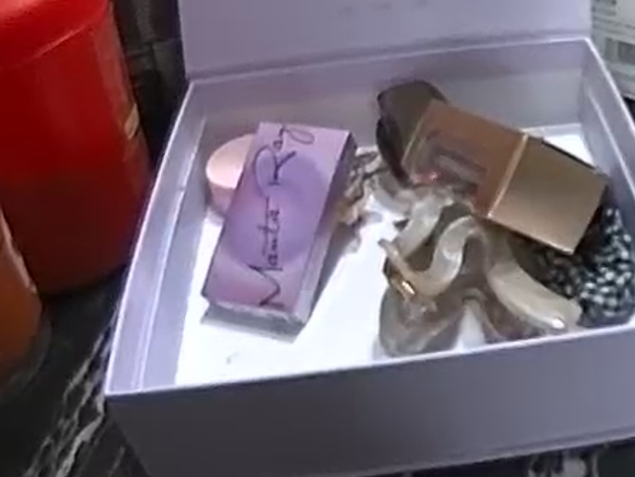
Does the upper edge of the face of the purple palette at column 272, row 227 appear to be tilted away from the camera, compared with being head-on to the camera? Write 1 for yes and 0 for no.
1
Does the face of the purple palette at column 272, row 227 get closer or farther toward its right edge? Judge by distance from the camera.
Closer.
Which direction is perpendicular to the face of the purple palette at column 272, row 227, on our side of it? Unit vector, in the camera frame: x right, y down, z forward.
[-0.37, -0.37, -0.85]
